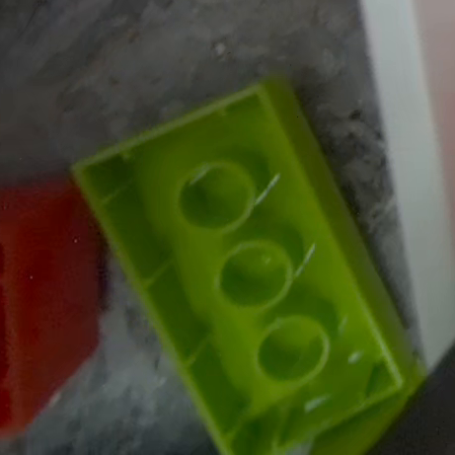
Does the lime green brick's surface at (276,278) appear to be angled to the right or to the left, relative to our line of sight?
Left
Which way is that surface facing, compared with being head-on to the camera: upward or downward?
Down
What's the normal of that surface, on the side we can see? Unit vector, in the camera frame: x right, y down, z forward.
[-0.39, 0.42, -0.82]
